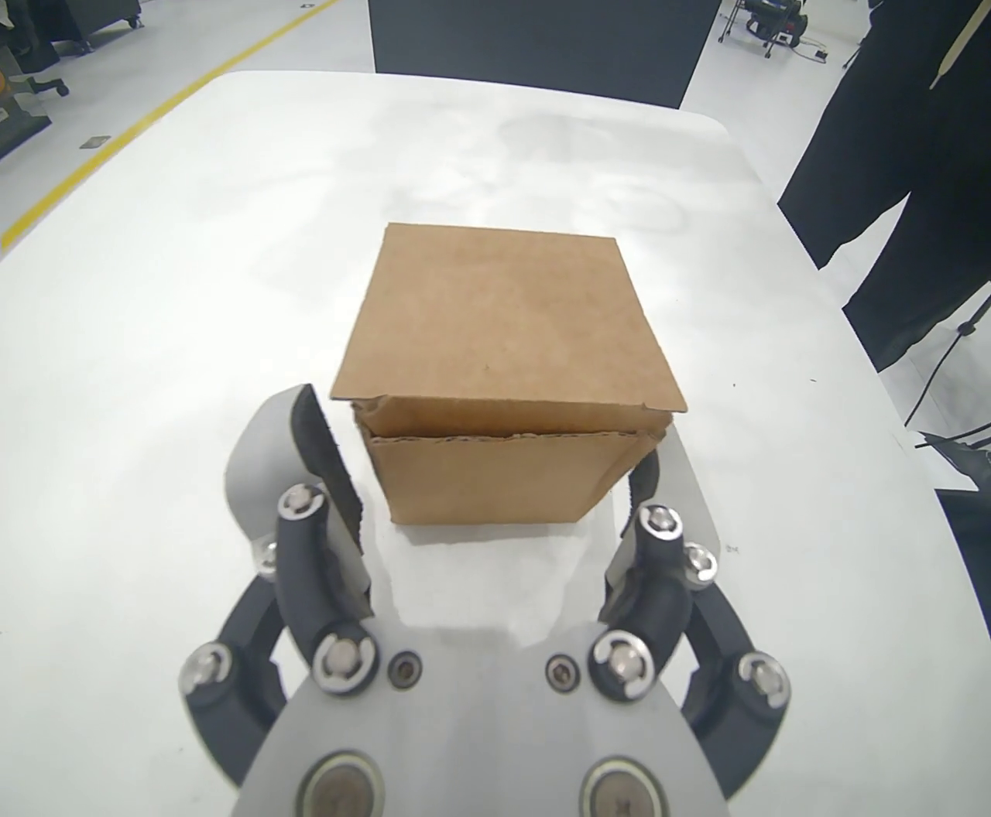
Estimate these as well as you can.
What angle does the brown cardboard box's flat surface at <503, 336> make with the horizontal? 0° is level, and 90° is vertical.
6 deg
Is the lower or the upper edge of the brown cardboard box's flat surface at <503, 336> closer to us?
The lower edge
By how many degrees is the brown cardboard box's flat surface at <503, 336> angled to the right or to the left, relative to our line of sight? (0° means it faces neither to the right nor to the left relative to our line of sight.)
7 deg to the right
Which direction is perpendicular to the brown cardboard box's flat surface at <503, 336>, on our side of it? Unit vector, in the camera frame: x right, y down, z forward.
[0.06, -0.61, -0.79]
